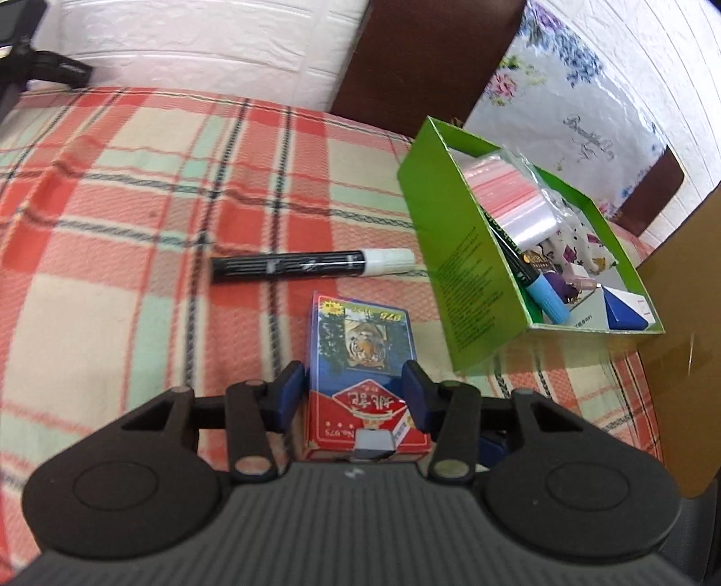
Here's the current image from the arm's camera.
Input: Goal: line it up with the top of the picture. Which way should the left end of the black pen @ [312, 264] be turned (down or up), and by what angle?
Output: turn it 2° up
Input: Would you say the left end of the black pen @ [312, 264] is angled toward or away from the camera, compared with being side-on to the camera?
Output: toward the camera
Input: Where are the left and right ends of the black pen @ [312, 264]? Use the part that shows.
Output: [211, 269] and [414, 261]
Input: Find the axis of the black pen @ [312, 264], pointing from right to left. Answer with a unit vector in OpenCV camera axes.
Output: (-0.89, 0.07, -0.45)
